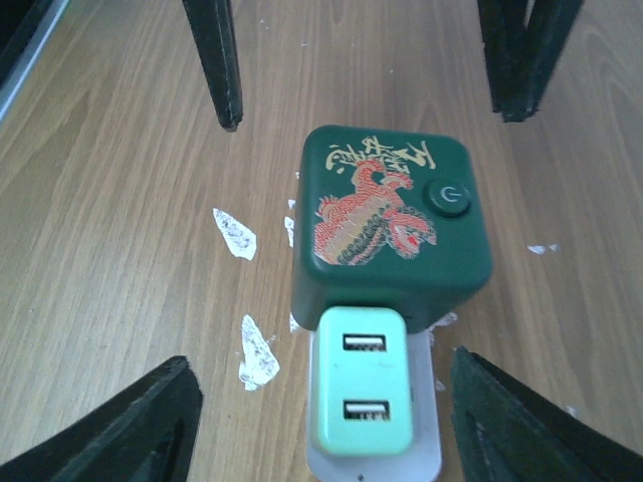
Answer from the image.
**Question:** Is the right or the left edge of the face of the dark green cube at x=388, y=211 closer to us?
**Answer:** the left edge

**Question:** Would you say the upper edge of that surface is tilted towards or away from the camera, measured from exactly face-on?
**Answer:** away from the camera

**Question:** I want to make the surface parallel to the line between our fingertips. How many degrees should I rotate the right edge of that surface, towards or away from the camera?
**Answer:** turn it 7° towards the camera

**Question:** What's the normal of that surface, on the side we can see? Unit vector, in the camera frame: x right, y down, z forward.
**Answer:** (0.12, -0.44, -0.89)

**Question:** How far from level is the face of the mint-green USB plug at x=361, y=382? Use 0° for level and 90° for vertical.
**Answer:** 2°

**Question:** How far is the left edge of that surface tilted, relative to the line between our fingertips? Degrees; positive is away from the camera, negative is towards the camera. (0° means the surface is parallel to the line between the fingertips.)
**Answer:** -5

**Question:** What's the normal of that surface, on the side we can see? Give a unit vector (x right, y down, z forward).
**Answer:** (0.07, -0.44, -0.90)

